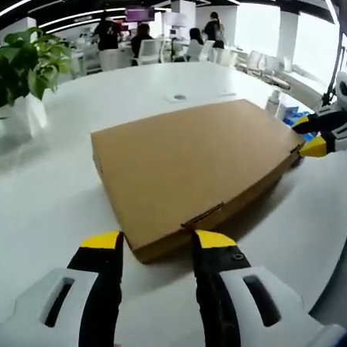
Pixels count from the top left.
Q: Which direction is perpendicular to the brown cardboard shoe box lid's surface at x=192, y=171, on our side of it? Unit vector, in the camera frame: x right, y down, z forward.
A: [0.06, -0.65, -0.76]
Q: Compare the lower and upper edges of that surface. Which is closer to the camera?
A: lower
